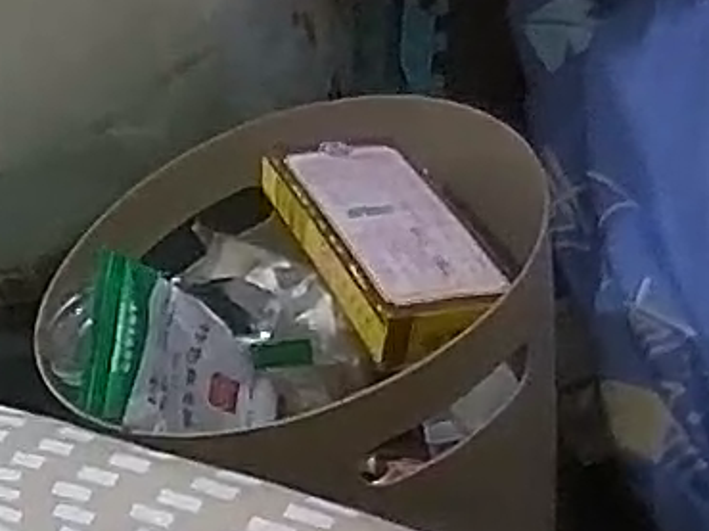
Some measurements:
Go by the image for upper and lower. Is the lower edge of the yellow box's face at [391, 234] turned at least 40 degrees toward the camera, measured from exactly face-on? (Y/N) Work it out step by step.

Normal (right, down, forward): (0.08, -0.83, -0.55)
Result: Y

